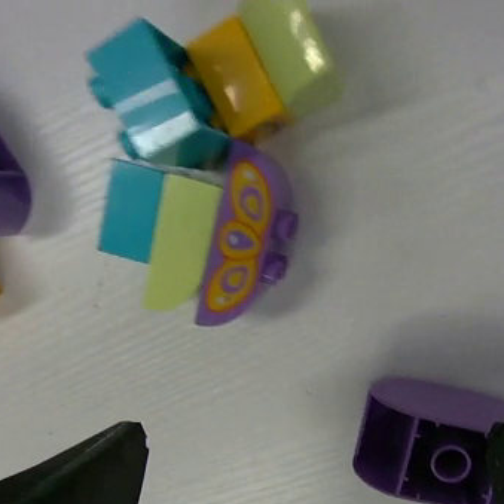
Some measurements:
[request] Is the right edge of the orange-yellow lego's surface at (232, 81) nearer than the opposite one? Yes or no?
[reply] yes
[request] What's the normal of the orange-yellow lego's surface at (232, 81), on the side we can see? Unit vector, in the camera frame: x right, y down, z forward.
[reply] x=-0.25, y=0.16, z=-0.95
